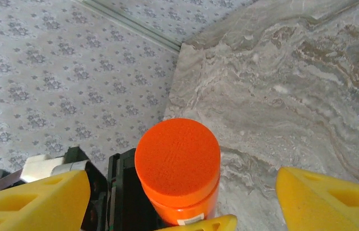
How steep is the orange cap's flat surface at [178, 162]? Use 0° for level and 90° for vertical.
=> 49 degrees
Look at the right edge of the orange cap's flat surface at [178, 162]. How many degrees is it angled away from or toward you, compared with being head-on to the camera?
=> toward me by 6 degrees
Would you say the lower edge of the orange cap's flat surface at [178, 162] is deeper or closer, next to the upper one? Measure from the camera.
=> closer
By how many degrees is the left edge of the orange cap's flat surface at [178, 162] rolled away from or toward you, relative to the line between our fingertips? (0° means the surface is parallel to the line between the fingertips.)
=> away from me by 4 degrees
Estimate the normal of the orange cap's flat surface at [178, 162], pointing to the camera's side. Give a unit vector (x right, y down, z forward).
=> (-0.09, -0.53, -0.84)
